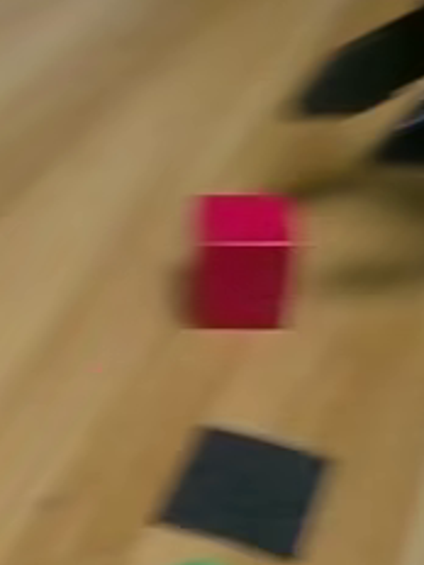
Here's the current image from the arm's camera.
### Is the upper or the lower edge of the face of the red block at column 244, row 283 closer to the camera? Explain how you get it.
Normal (right, down, forward): [0.07, 0.64, -0.76]
Result: upper

